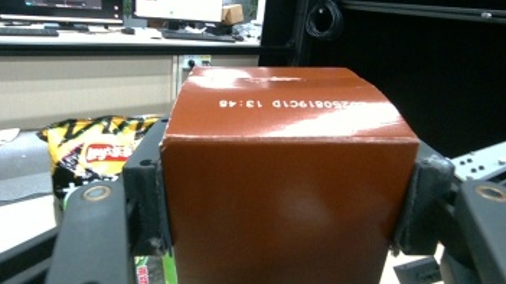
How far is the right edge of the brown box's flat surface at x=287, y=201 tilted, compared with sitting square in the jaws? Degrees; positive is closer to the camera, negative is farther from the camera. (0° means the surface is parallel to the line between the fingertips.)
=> -2
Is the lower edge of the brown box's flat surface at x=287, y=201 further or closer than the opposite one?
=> further
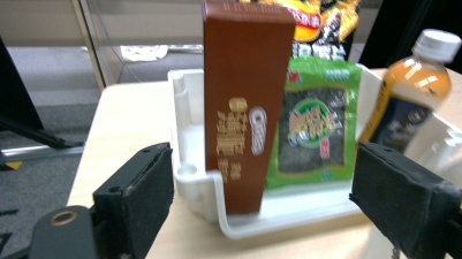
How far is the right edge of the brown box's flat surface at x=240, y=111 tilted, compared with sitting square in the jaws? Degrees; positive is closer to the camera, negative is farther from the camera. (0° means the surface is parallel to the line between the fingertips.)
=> -8
